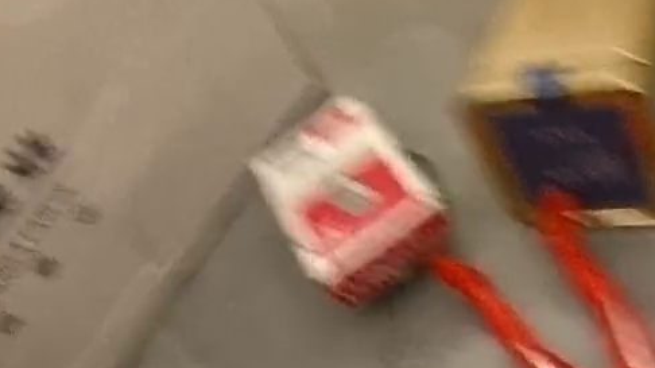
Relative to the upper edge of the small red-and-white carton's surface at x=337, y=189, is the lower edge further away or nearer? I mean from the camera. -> nearer
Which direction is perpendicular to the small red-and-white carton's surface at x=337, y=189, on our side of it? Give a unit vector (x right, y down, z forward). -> [-0.50, -0.68, -0.53]
